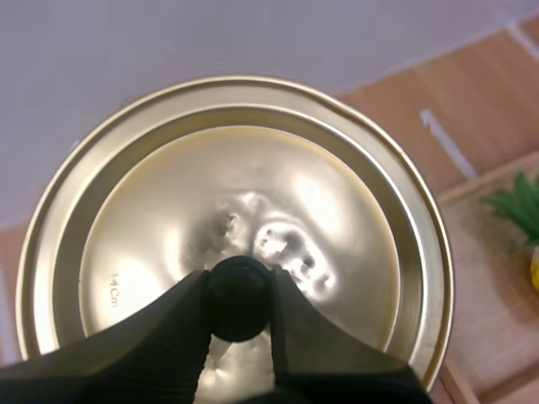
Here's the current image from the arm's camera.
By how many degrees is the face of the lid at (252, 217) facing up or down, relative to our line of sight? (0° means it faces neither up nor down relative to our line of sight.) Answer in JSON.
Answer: {"direction": "up", "degrees": 4}
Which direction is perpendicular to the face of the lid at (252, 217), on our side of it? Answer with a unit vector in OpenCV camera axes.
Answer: (0.02, -0.11, -0.99)
